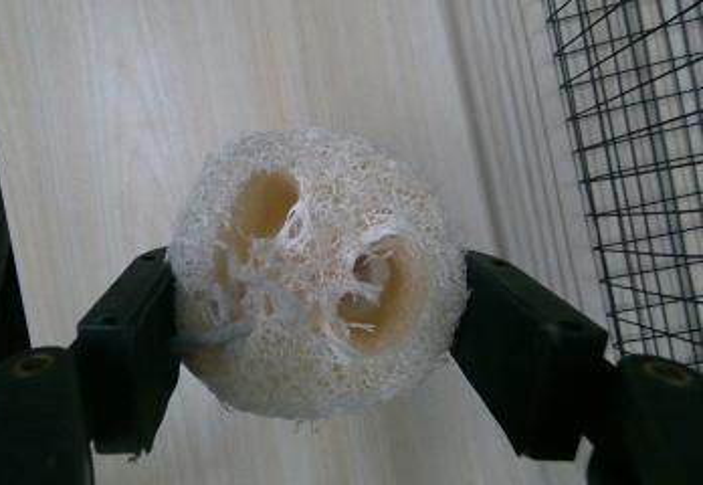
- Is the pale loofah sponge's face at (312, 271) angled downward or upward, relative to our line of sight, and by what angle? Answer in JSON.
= {"direction": "up", "degrees": 4}
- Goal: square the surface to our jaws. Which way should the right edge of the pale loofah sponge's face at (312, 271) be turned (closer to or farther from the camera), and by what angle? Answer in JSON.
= {"turn": "farther", "degrees": 4}
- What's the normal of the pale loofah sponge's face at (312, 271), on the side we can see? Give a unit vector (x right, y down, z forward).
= (0.12, -0.13, -0.98)
